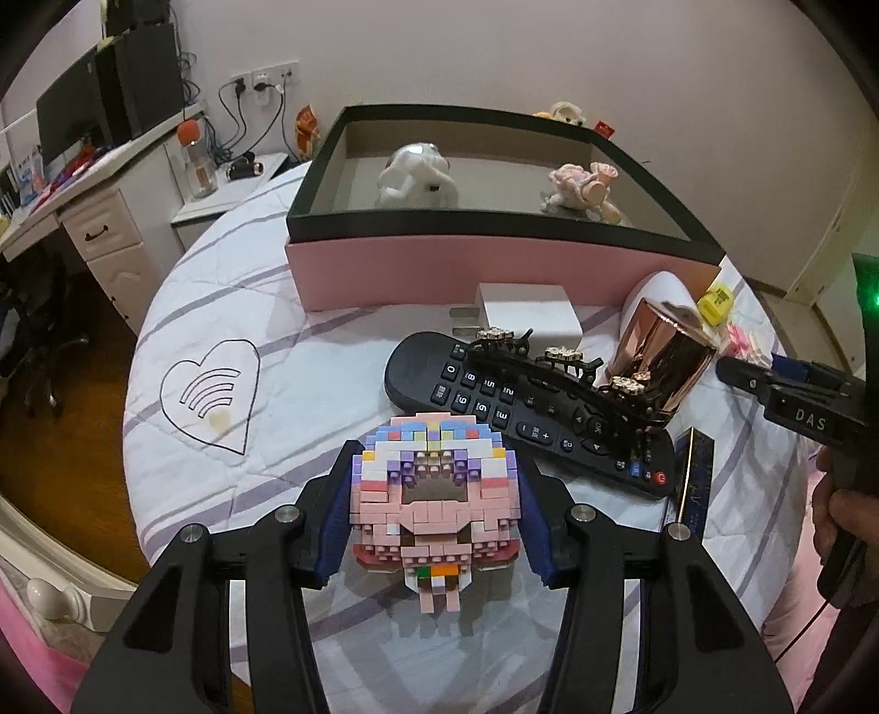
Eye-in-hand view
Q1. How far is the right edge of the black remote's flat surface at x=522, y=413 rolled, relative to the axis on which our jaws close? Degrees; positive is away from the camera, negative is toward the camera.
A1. 6

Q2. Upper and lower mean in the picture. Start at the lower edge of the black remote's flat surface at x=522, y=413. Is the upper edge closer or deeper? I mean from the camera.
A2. Deeper.

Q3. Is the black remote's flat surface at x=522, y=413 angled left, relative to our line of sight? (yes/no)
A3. No.

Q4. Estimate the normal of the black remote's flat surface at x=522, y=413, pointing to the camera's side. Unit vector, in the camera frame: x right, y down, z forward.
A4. [0.14, -0.58, -0.80]

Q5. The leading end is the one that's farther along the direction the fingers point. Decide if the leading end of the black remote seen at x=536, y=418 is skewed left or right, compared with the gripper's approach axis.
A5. Left.

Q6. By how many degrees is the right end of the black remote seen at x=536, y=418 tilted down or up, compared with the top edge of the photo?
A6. 24° down.

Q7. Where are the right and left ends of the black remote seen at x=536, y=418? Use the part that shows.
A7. x=677, y=482 and x=392, y=352

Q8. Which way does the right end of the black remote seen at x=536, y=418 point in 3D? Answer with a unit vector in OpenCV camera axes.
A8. [0.90, 0.41, -0.13]

